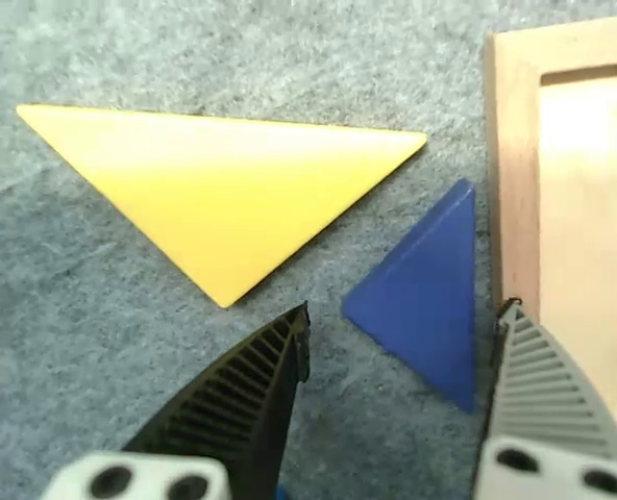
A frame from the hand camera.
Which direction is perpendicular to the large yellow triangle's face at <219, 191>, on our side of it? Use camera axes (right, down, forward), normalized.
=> (-0.06, 0.35, -0.94)
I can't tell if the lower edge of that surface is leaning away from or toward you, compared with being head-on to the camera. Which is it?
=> away from me
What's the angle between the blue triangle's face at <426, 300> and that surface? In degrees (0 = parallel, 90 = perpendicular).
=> 3 degrees
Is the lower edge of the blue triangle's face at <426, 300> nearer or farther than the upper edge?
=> farther
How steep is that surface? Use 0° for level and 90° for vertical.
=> 1 degree
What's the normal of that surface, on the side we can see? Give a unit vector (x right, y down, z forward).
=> (-0.11, 0.33, -0.94)
